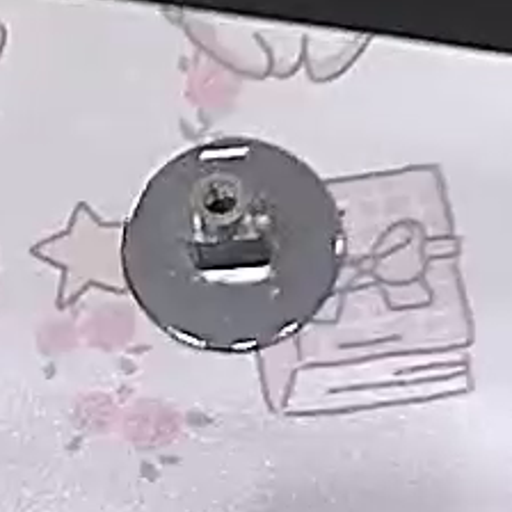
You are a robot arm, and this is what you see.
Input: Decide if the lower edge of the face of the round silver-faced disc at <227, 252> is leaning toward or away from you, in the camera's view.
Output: toward me
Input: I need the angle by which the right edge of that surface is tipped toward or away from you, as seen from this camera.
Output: 7° toward me
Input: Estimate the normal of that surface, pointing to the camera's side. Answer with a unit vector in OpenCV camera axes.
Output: [-0.09, -0.31, -0.95]
